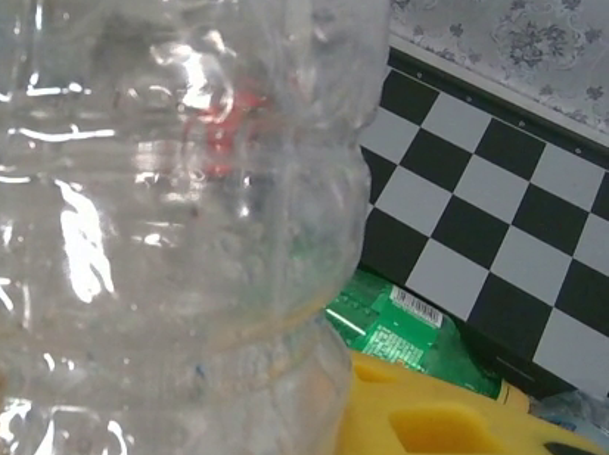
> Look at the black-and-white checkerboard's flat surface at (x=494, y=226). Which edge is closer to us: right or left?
The left edge.
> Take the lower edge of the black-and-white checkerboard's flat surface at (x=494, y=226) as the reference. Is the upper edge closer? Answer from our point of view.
No.
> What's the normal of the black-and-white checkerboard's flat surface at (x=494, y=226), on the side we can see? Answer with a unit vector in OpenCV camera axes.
(0.22, -0.42, -0.88)
